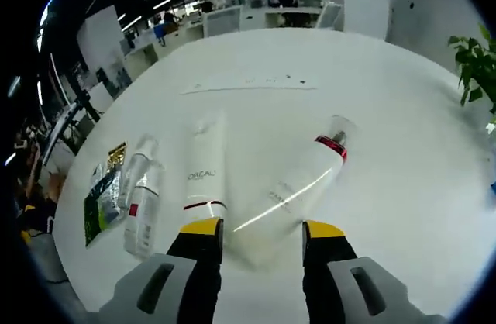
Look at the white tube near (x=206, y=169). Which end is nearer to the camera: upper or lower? The lower end
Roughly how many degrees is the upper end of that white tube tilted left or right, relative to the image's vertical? 5 deg right
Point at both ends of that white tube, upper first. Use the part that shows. (x=213, y=112) and (x=204, y=226)
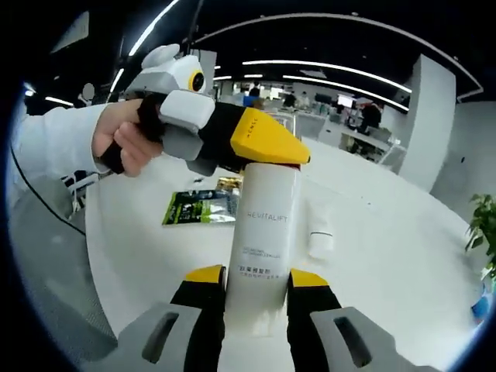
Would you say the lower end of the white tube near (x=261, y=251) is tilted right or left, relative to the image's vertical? Left
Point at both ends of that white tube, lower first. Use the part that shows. (x=246, y=336) and (x=274, y=164)
